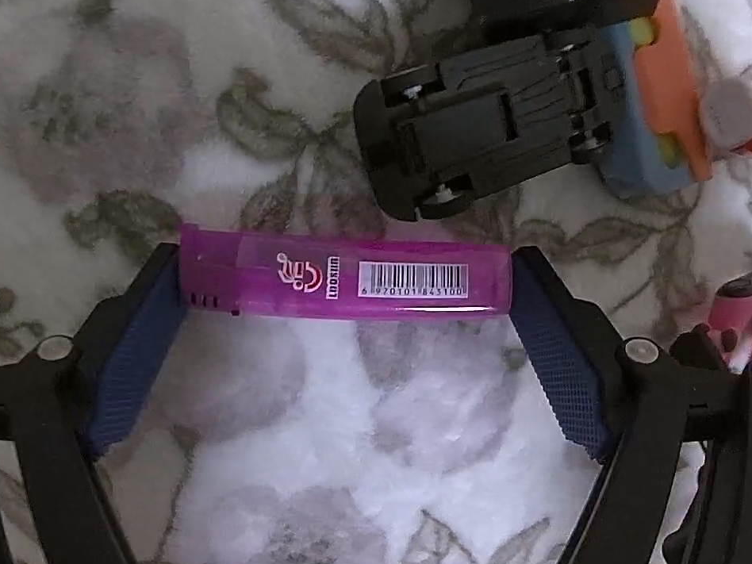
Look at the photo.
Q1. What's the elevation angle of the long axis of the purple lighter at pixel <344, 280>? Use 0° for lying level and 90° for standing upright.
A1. 2°

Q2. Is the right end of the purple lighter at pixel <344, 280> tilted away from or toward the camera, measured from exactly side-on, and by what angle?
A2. away by 4°

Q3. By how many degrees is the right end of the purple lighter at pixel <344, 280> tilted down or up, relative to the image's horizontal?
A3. down by 3°

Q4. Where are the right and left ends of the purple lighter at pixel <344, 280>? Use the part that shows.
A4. <512, 282> and <176, 265>

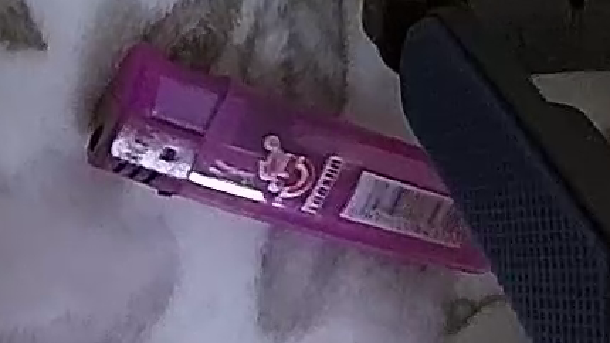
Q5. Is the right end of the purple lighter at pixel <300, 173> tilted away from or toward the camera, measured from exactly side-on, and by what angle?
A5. away by 32°

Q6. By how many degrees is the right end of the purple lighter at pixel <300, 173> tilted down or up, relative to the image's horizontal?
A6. down by 20°

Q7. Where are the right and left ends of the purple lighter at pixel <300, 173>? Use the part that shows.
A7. <500, 239> and <103, 95>

